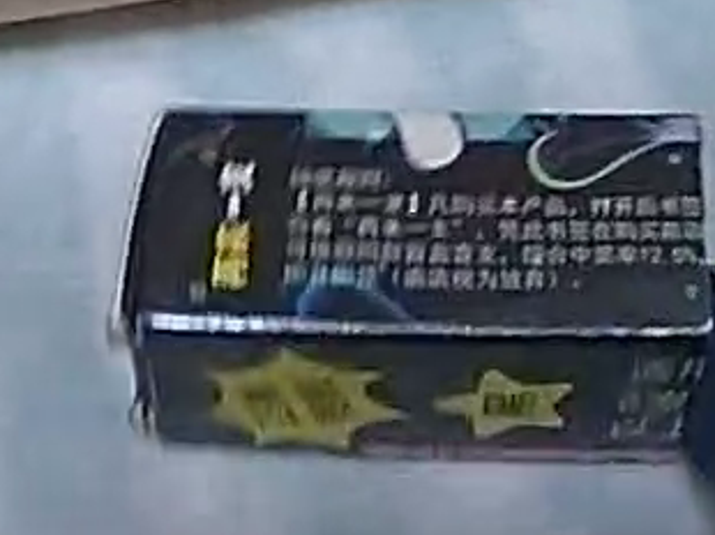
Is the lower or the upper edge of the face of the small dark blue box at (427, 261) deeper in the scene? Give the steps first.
Normal (right, down, forward): (-0.01, -0.49, -0.87)
Result: Upper
